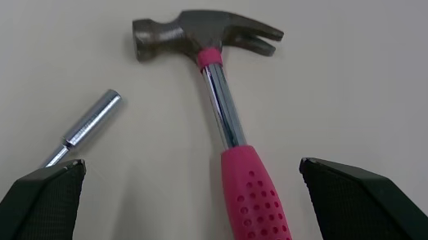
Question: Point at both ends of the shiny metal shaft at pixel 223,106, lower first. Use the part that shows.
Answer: 236,147 and 210,64

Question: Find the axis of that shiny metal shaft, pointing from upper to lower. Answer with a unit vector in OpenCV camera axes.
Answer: (0.26, 0.86, -0.44)

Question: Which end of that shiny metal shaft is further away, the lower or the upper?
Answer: The upper end.

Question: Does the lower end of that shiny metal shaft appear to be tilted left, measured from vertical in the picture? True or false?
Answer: False.

